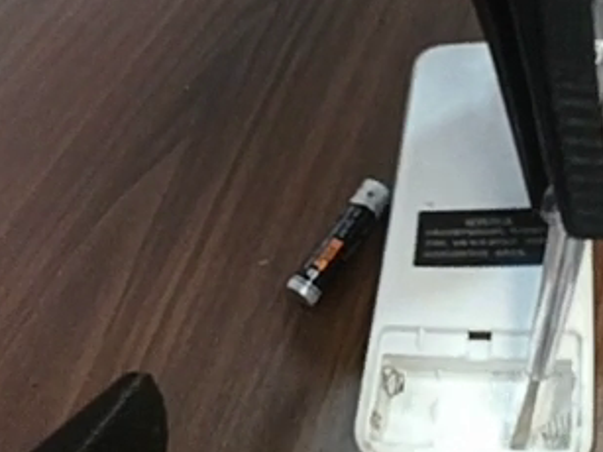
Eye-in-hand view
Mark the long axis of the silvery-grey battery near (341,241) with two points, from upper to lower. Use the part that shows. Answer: (384,185) and (296,297)
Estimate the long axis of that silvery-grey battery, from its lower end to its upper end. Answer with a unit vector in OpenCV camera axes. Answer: [0.61, -0.73, 0.32]
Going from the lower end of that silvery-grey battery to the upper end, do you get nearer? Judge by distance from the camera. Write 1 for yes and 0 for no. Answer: 0
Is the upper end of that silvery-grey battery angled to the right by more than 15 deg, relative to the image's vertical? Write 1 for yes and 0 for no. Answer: 1
